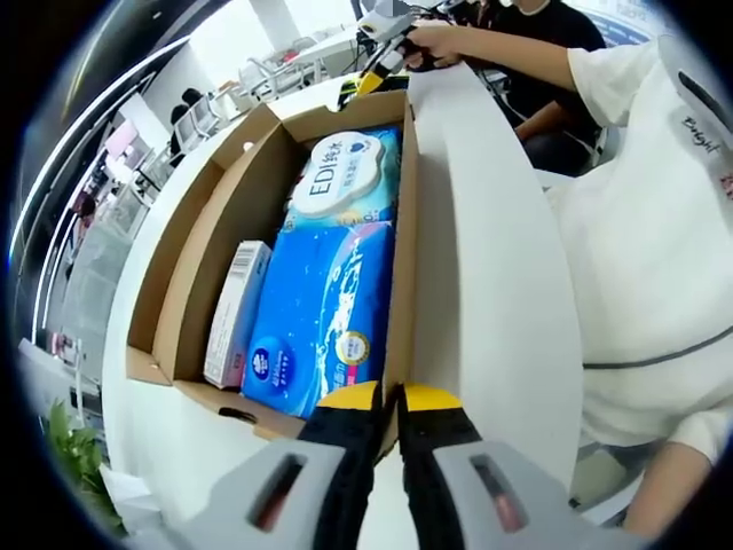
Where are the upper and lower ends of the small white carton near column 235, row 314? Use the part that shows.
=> column 258, row 241 and column 221, row 389
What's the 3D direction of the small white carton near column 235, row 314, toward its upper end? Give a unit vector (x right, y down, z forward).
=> x=0.16, y=-0.91, z=0.38
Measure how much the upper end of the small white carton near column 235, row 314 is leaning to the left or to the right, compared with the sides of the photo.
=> right by 14°
